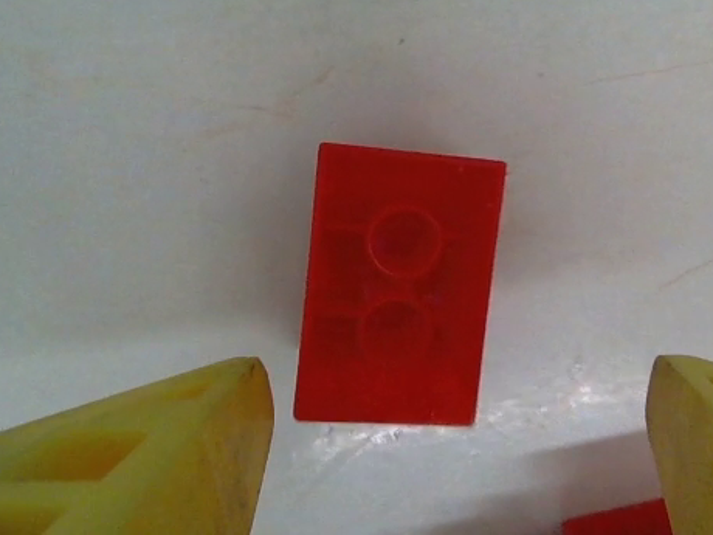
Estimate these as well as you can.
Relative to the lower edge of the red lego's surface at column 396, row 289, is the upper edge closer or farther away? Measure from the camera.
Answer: Closer
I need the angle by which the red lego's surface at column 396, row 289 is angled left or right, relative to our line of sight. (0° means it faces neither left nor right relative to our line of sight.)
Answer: 5 deg right
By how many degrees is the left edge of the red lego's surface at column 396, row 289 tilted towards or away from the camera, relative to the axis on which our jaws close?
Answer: 11 deg towards
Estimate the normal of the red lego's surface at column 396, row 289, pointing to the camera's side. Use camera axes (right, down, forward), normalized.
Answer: (0.03, 0.25, -0.97)
